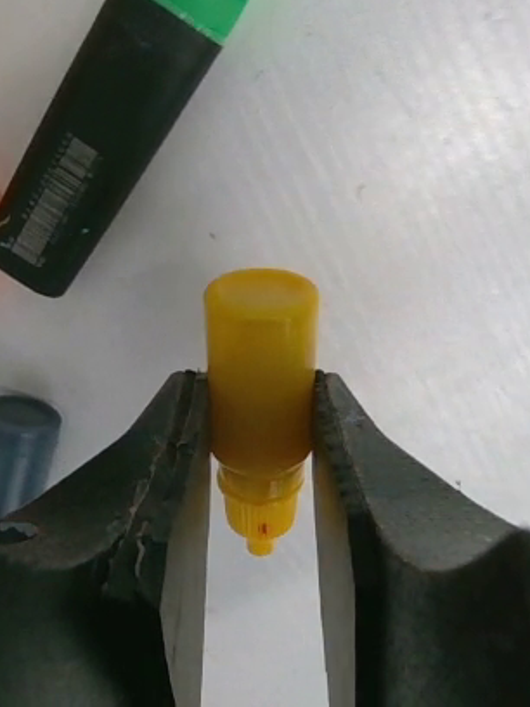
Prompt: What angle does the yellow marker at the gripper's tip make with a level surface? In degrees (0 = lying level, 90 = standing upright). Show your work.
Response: Ends: upper column 257, row 269; lower column 269, row 555
Axis, lower to upper (right, down, forward): [-0.03, -0.82, -0.58]
Up: [-0.08, 0.30, -0.95]
Result: 18°.

